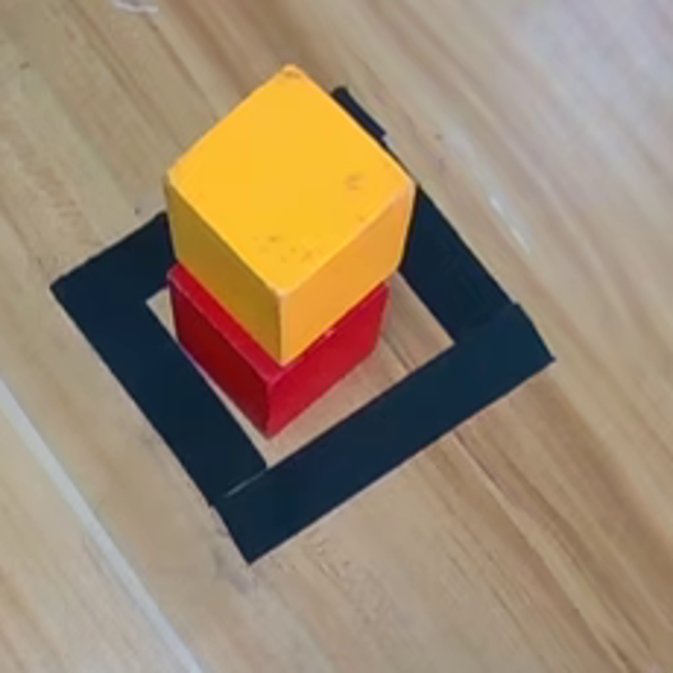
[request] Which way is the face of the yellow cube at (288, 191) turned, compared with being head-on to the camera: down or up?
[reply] up
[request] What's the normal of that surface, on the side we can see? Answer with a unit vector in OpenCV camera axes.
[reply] [0.06, -0.39, -0.92]
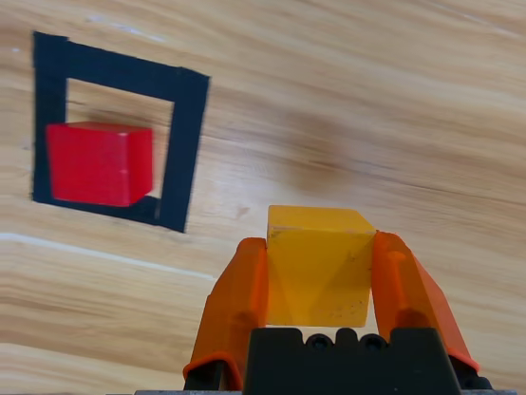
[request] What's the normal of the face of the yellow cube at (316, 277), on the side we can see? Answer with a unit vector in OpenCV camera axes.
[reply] [-0.06, 0.26, -0.96]
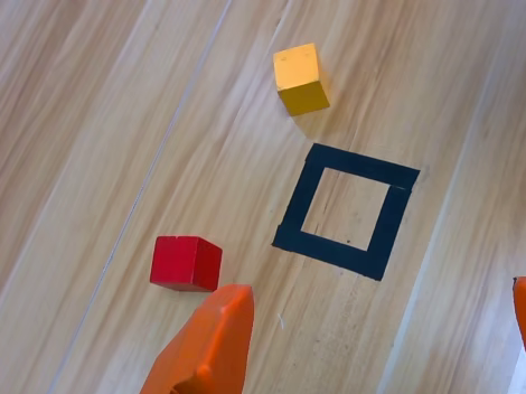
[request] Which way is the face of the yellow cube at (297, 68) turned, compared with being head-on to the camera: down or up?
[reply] up
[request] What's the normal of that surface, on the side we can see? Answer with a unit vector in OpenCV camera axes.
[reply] [-0.38, -0.36, -0.85]
